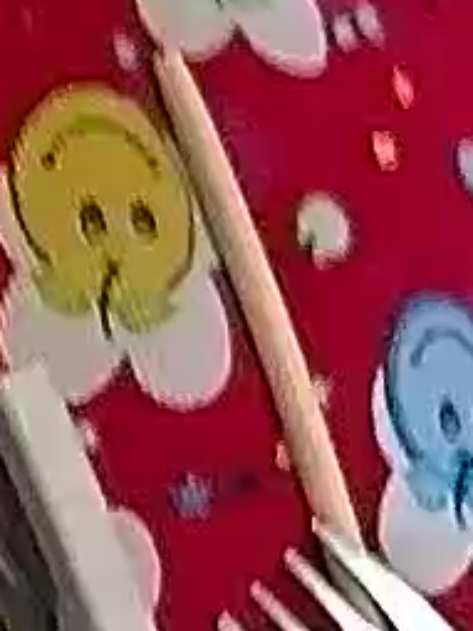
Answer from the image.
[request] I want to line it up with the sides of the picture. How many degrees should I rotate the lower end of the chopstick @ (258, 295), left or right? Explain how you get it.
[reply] Ends: lower (341, 549); upper (159, 46)
Result: Turn it 20° left.
